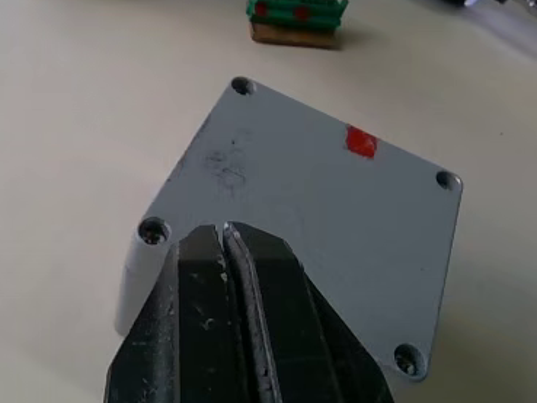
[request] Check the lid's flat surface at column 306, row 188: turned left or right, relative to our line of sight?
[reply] right
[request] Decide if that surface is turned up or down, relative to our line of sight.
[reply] up
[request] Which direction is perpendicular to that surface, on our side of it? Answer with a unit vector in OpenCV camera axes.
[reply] x=0.30, y=-0.55, z=-0.78
